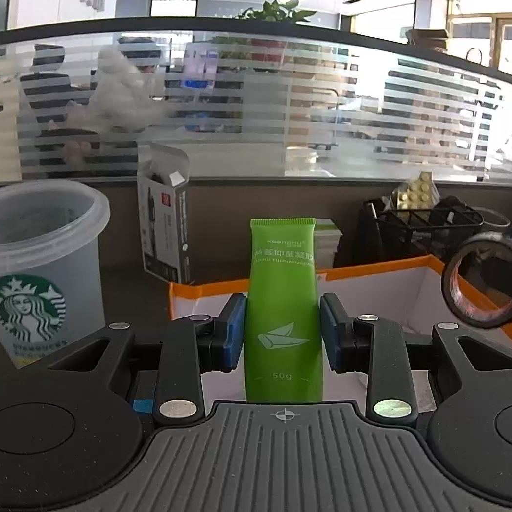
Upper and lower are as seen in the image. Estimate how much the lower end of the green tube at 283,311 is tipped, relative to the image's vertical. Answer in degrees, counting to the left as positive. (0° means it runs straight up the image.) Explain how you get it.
Ends: lower 284,403; upper 282,219
Result: -1
